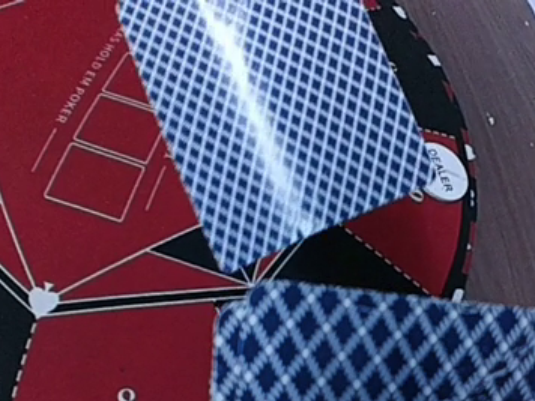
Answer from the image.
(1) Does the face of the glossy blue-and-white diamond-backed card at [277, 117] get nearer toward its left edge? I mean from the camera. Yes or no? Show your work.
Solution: Normal (right, down, forward): (-0.20, -0.01, -0.98)
Result: no
